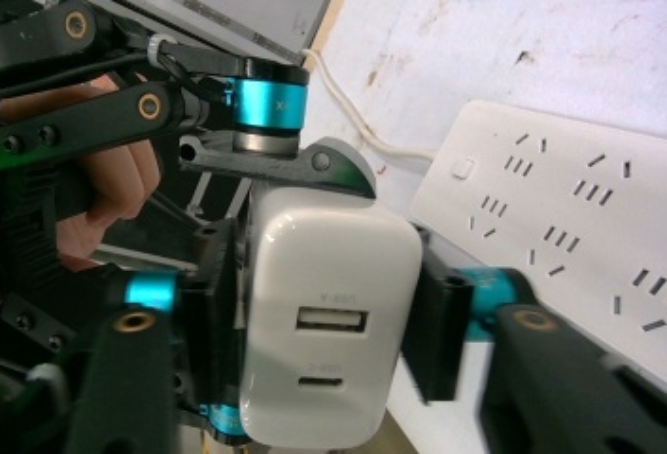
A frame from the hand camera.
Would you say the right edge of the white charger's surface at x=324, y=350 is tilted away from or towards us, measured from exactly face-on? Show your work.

Normal (right, down, forward): (0.14, 0.34, -0.93)
Result: Away.

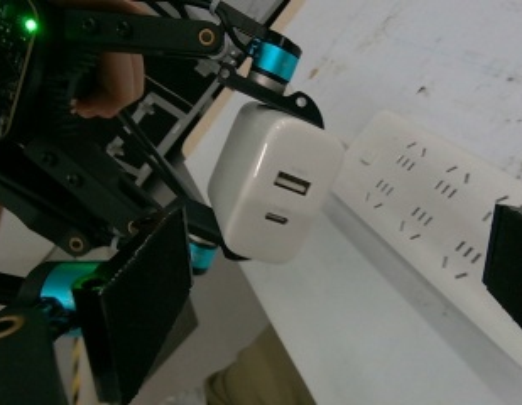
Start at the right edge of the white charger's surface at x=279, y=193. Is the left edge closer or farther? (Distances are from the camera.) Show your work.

Normal (right, down, forward): (0.17, 0.37, -0.91)
Result: Closer.

